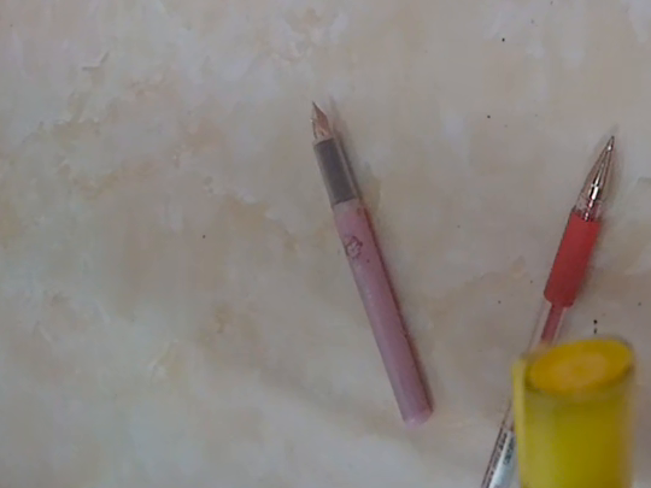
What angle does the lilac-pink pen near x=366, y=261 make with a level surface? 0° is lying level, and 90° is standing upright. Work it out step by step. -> Ends: upper x=314, y=107; lower x=420, y=421
Axis, lower to upper (right, down, forward): [-0.33, -0.92, 0.20]
Up: [-0.77, 0.14, -0.63]
Result: 0°.
